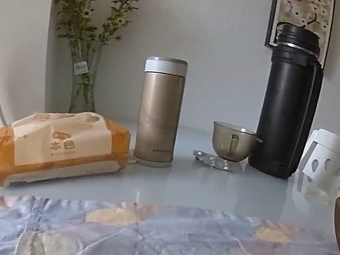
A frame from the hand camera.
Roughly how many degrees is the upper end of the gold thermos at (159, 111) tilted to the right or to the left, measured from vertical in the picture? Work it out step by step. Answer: Ends: upper (164, 57); lower (154, 166)
Result: To the right by 5°.
